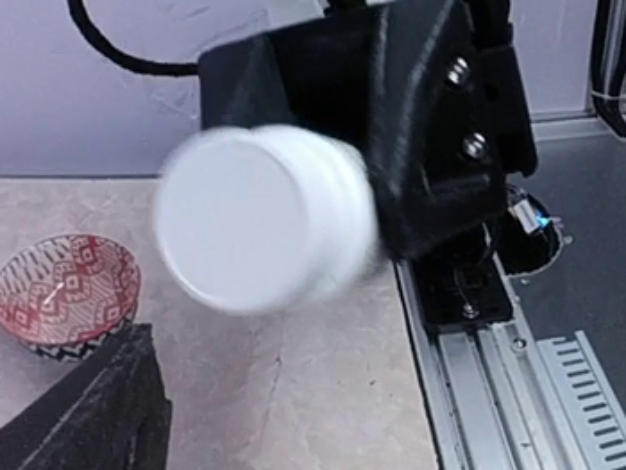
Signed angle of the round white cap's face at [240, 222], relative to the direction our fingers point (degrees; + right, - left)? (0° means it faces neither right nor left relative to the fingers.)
-9
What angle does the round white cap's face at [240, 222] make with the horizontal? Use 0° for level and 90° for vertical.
55°
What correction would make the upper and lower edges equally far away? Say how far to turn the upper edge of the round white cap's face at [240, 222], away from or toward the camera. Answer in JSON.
{"turn": "away", "degrees": 4}
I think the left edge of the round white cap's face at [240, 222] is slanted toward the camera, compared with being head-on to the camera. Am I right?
no
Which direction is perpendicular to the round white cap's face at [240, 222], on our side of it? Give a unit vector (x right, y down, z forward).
[-0.26, 0.09, -0.96]
